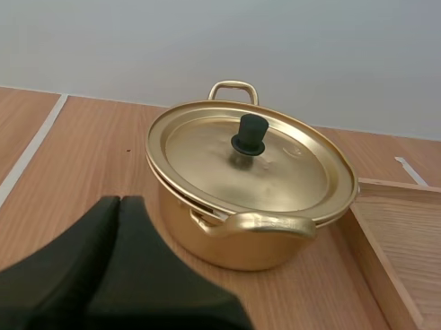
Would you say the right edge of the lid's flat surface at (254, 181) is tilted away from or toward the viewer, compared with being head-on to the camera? away
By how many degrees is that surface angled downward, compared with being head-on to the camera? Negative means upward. -54
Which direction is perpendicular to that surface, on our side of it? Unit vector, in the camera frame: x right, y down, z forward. (0.22, -0.80, -0.56)
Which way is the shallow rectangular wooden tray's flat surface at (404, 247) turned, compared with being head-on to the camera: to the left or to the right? right
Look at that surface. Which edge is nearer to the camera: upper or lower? lower
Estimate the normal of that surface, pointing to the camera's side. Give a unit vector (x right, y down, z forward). (0.20, -0.79, -0.58)
